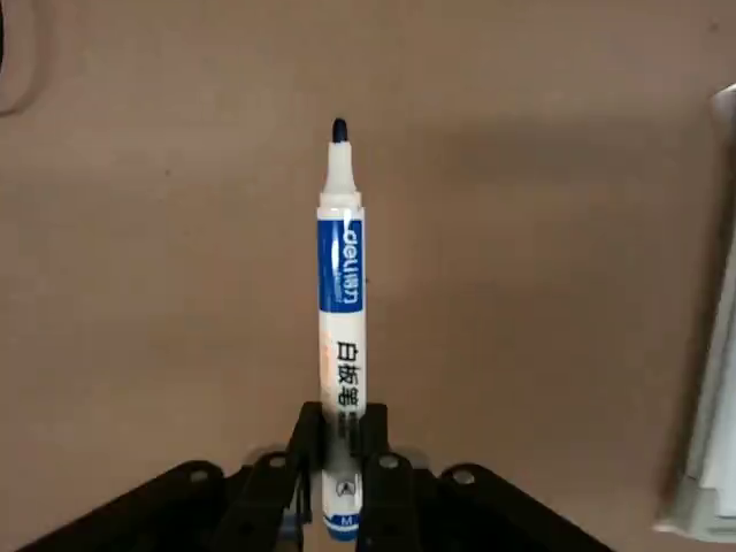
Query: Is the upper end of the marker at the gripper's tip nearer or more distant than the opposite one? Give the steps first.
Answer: Ends: upper (340, 119); lower (343, 540)
Axis, lower to upper (right, down, forward): [0.00, -0.99, -0.12]
Result: Nearer
